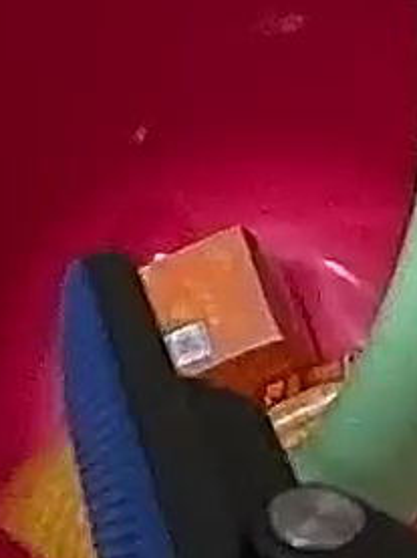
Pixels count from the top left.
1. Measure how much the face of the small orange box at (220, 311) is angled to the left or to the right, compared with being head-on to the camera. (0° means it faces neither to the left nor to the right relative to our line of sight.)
11 degrees to the left.
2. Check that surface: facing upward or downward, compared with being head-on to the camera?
Upward.
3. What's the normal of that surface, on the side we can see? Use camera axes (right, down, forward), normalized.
x=-0.19, y=-0.35, z=-0.92
